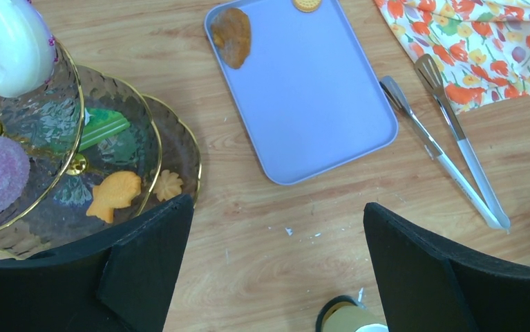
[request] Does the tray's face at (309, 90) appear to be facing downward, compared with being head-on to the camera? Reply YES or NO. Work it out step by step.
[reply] Normal (right, down, forward): x=0.03, y=-0.18, z=-0.98
Result: NO
